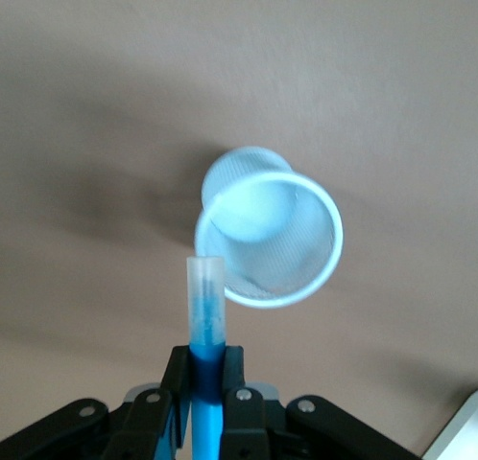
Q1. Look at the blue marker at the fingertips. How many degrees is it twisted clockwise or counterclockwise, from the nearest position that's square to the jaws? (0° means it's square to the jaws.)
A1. 0°

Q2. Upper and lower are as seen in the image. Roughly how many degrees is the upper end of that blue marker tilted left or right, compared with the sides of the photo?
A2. 1° left

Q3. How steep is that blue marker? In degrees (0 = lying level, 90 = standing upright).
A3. 20°

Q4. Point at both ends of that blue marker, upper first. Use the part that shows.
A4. (x=206, y=257) and (x=208, y=459)

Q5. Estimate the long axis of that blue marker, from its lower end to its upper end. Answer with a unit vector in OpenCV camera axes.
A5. x=-0.01, y=-1.00, z=-0.01

